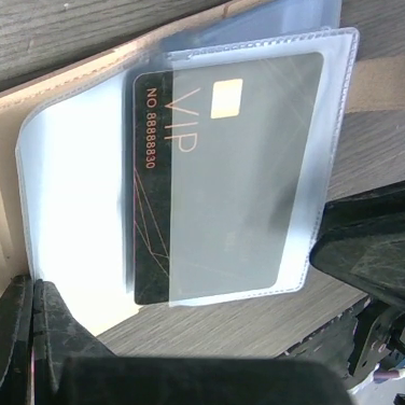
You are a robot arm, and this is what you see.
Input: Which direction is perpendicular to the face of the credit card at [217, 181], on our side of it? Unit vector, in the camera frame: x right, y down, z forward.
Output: (0.39, 0.45, -0.80)
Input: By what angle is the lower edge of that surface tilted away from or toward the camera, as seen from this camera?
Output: away by 27 degrees
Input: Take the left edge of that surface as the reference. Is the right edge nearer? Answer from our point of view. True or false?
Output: false
